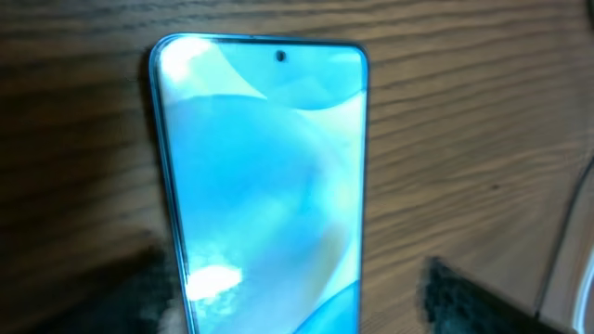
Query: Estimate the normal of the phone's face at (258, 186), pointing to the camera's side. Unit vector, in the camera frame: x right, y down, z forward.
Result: [0.50, 0.23, -0.83]
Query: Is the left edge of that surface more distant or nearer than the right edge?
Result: Nearer.
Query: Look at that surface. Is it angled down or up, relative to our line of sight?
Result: Down.
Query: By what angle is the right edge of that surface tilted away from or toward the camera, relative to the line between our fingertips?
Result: 30 degrees away.
